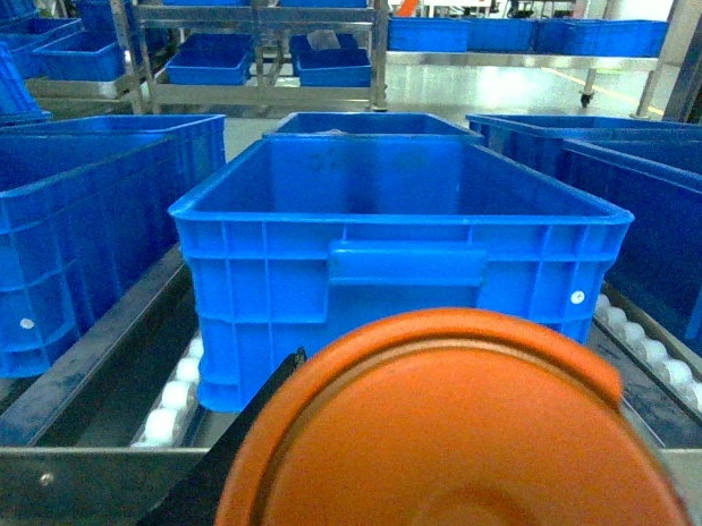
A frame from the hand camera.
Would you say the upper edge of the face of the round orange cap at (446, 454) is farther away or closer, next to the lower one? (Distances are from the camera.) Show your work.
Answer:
Normal (right, down, forward): (-0.03, -0.54, -0.84)
Result: farther away
